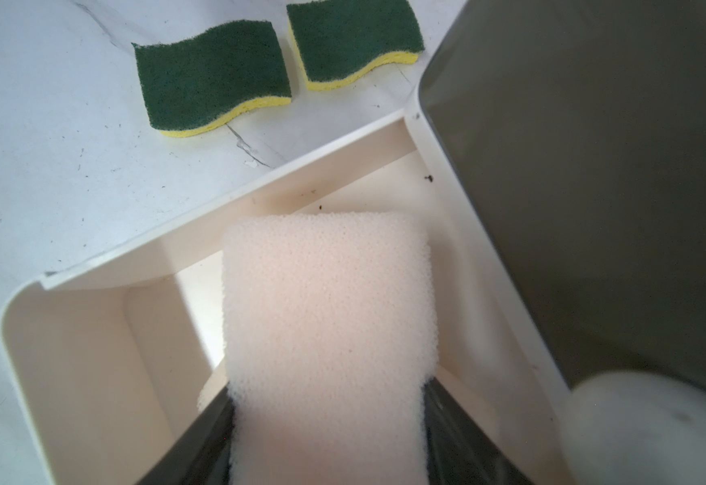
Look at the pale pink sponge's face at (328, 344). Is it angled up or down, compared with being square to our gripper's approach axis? up
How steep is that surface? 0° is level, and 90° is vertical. 7 degrees
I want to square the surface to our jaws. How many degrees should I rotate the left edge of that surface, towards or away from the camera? turn it 1 degree away from the camera
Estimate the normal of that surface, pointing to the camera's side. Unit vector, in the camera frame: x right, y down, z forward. x=0.10, y=-0.13, z=-0.99
